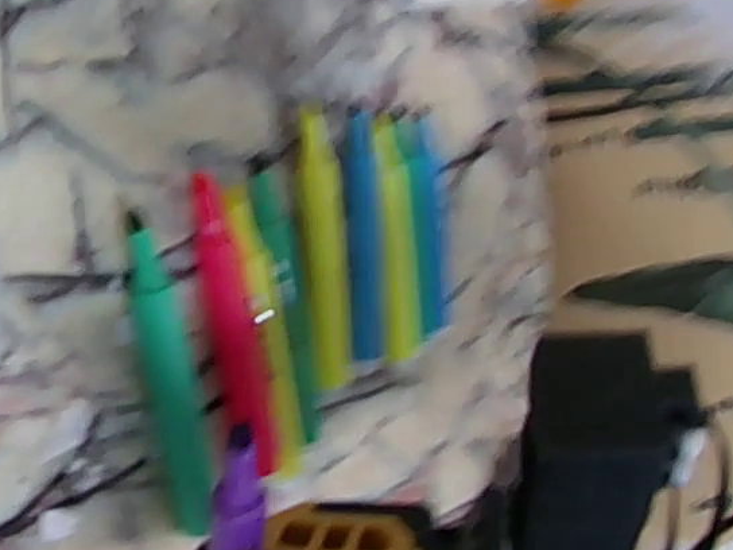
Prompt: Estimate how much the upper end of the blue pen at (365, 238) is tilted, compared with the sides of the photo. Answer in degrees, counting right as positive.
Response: -2

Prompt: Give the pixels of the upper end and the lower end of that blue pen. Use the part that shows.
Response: (357, 112) and (366, 363)

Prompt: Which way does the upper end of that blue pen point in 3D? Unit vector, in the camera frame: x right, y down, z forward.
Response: (-0.04, -1.00, -0.02)

